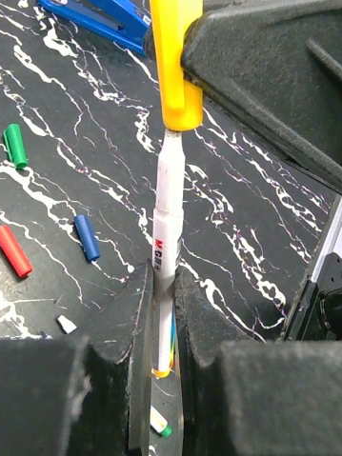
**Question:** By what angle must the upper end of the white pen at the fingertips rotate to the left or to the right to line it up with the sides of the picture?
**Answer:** Turn it 2° left

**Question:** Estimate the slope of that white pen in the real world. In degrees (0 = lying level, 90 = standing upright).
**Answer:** 52°

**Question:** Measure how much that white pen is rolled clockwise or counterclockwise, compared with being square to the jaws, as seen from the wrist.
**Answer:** 2° CW

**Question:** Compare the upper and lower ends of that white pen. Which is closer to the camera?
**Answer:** Upper

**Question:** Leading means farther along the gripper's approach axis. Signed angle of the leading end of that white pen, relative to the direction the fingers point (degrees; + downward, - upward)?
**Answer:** -75

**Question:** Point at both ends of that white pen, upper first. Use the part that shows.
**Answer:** (172,130) and (162,377)

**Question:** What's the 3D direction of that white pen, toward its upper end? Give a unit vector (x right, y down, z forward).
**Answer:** x=0.04, y=-0.82, z=-0.57

